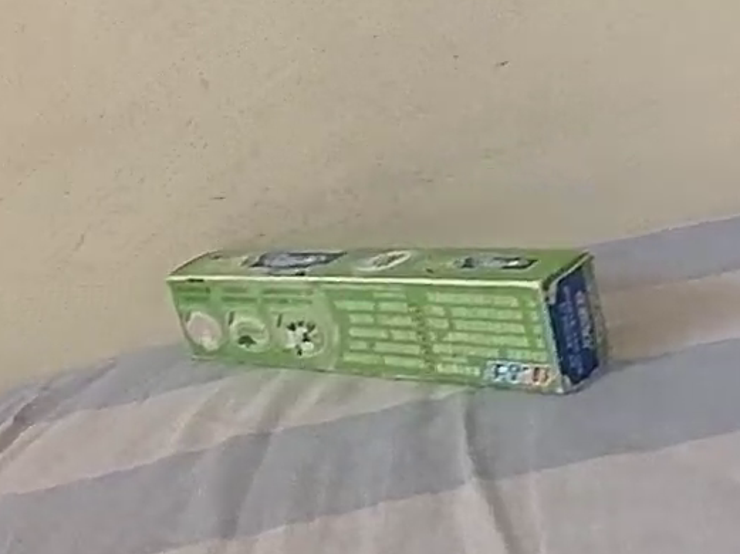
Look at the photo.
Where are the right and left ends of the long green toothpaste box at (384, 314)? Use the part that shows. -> (605, 332) and (165, 300)
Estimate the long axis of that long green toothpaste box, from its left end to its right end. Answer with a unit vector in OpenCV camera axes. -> (0.73, 0.04, -0.68)
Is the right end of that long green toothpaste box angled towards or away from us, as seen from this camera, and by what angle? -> towards by 44 deg
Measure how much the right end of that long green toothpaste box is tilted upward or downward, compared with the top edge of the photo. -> down by 4 deg
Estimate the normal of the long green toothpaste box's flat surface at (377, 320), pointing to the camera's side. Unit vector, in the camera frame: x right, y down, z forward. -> (-0.64, 0.39, -0.66)
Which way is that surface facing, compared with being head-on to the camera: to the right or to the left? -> left
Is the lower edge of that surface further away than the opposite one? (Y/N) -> Y
